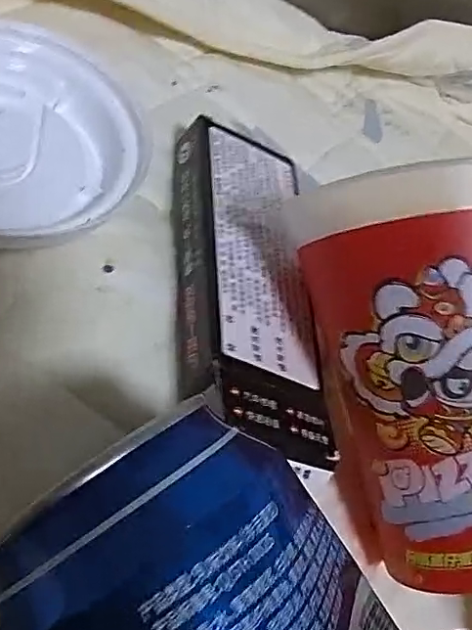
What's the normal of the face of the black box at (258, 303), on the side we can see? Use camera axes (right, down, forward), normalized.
x=0.55, y=-0.49, z=-0.67
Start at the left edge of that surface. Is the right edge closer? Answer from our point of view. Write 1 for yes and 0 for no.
0
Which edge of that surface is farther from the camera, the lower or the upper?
upper
